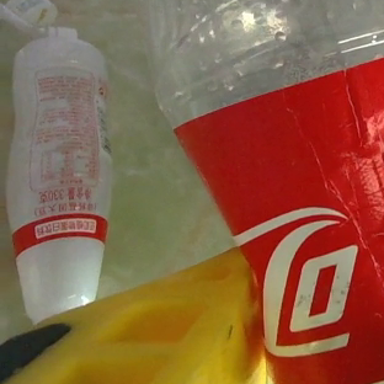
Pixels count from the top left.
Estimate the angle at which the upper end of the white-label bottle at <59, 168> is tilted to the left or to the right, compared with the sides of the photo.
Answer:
0°
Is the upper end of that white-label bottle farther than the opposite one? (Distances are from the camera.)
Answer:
yes
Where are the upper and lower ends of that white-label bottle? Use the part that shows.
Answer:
<60, 28> and <58, 317>
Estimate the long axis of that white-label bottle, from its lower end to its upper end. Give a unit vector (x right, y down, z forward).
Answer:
x=-0.14, y=-0.93, z=0.34
